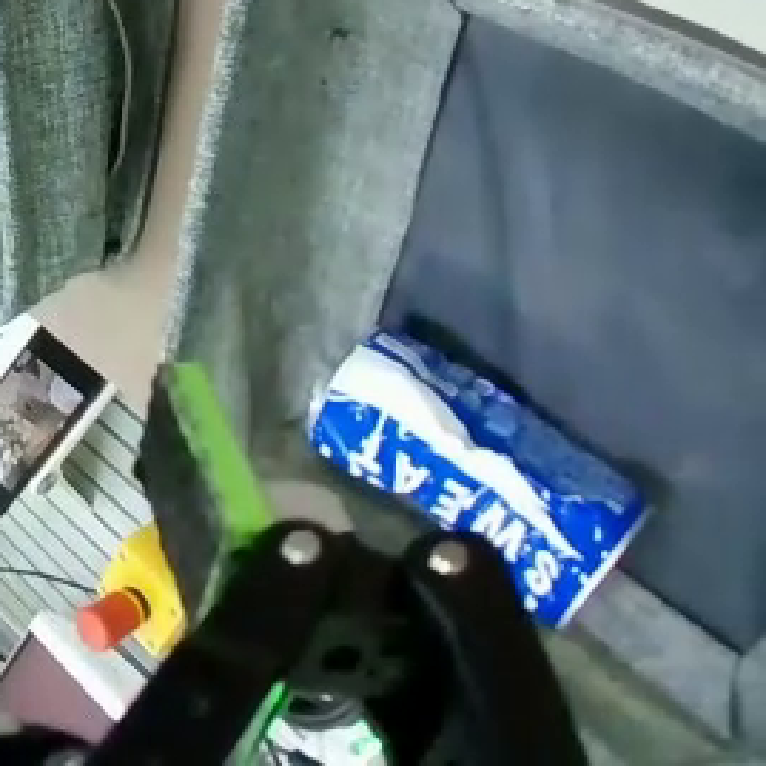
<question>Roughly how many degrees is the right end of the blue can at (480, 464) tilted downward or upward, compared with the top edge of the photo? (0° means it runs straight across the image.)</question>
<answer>35 degrees down</answer>
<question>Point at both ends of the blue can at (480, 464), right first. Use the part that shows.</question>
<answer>(617, 560) and (339, 367)</answer>
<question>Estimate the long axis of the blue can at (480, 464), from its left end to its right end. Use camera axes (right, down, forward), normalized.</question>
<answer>(0.81, 0.54, -0.24)</answer>
